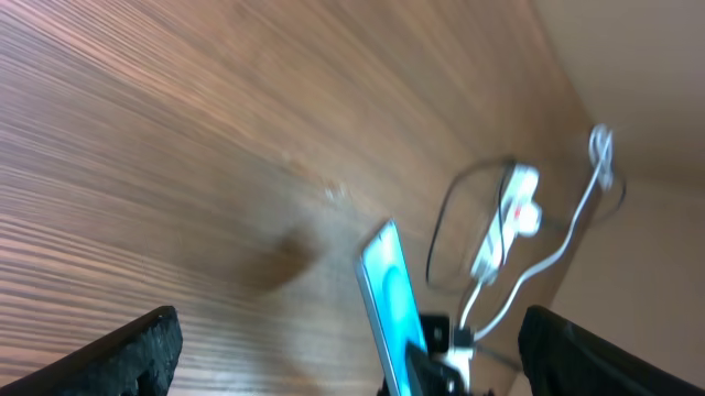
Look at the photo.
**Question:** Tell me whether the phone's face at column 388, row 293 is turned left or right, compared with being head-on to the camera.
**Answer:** right

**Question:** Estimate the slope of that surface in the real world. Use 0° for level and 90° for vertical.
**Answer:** 26 degrees

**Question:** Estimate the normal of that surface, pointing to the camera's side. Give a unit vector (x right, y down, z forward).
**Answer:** (0.78, -0.12, -0.62)

